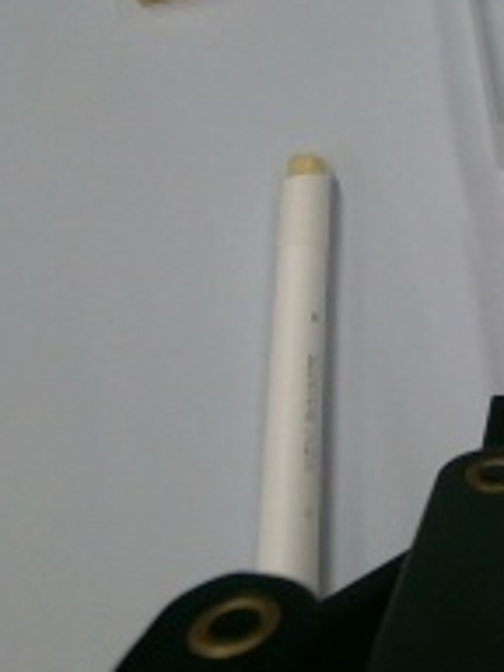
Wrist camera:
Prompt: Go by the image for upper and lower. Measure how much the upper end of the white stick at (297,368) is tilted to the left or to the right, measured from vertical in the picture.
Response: 3 deg to the right

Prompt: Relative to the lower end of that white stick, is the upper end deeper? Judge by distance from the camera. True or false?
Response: true

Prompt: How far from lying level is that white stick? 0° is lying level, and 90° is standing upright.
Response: 3 deg

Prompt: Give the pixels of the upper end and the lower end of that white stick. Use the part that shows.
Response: (308,155) and (287,592)

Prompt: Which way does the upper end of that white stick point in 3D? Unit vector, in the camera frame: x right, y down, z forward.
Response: (0.05, -0.95, 0.31)

